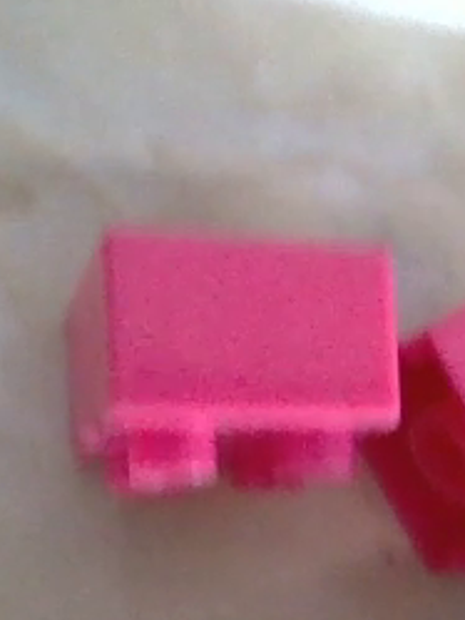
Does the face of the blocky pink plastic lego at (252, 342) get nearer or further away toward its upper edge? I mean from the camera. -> further away
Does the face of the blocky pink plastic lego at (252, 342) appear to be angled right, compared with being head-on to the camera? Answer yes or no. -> yes
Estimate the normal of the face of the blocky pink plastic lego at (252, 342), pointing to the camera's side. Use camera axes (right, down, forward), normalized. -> [0.26, -0.28, -0.92]
